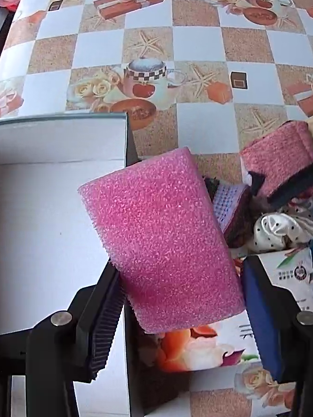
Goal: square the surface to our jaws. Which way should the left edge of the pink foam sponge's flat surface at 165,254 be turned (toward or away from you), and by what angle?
Turn it 1° toward me

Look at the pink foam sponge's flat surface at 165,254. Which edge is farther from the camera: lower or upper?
The lower edge

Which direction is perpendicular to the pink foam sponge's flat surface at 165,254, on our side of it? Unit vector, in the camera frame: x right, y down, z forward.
(-0.09, 0.19, -0.98)

